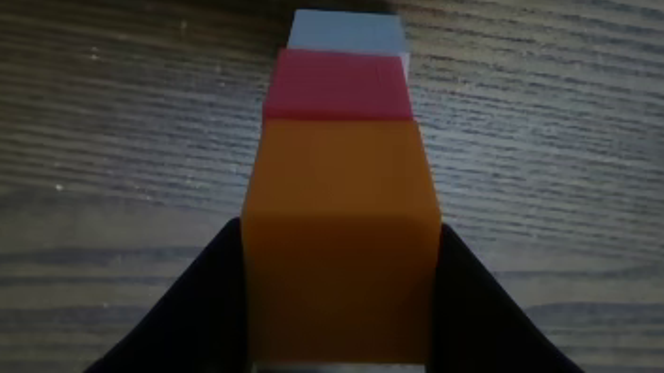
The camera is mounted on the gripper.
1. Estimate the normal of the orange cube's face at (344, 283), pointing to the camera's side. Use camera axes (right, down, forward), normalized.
(-0.04, 0.40, -0.92)
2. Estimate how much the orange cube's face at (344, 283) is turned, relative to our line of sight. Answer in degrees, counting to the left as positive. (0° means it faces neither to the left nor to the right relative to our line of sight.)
2
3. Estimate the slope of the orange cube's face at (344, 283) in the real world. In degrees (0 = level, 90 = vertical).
9°
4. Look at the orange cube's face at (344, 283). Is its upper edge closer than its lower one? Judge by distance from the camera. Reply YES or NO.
YES
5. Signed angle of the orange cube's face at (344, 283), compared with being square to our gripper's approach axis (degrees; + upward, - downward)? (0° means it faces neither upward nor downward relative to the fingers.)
17
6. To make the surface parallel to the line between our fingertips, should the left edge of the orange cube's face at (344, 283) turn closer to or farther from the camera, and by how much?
turn it 2° farther from the camera
